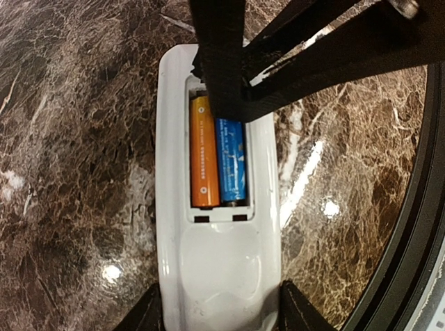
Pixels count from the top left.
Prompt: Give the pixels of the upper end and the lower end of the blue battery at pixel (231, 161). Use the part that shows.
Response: (228, 118) and (233, 205)

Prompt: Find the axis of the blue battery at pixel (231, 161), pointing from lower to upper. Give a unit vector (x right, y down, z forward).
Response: [-0.06, -0.99, 0.11]

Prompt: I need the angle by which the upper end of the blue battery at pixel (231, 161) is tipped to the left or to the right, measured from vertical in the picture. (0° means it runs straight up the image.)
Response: Left by 4°

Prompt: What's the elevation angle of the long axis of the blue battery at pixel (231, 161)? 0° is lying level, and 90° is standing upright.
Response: 2°

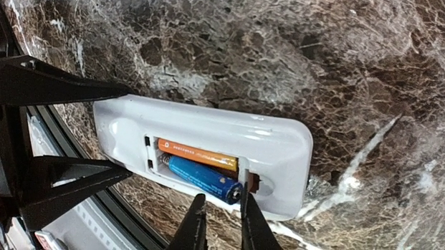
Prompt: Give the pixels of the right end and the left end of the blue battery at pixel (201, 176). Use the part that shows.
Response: (241, 195) and (162, 156)

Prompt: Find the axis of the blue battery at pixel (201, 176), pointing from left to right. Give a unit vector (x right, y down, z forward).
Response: [0.80, 0.27, -0.54]

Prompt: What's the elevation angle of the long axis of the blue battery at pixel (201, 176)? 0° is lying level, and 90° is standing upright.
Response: 10°

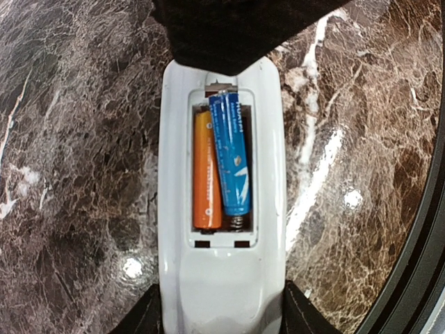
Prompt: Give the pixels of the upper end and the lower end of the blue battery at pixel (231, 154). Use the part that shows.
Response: (222, 92) and (238, 215)

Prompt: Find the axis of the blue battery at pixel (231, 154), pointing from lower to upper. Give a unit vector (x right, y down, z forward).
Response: [-0.13, -0.99, -0.08]

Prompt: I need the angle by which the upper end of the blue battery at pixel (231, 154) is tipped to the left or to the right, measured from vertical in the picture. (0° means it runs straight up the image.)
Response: Left by 7°

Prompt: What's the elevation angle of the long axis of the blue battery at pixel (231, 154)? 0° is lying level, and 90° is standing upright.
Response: 12°

